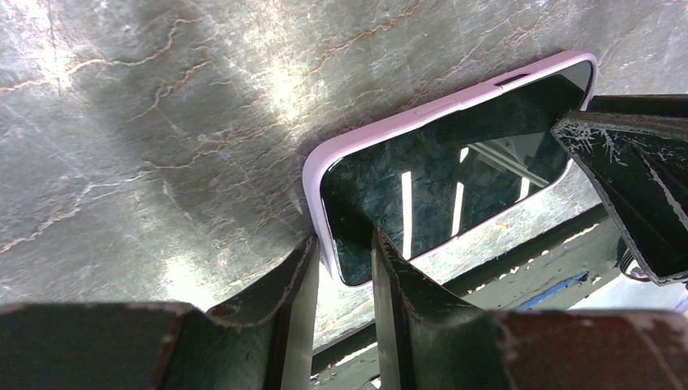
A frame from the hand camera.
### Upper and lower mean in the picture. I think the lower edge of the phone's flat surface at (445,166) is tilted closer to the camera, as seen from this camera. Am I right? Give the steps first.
Normal (right, down, forward): [0.44, 0.48, -0.76]
Result: No.

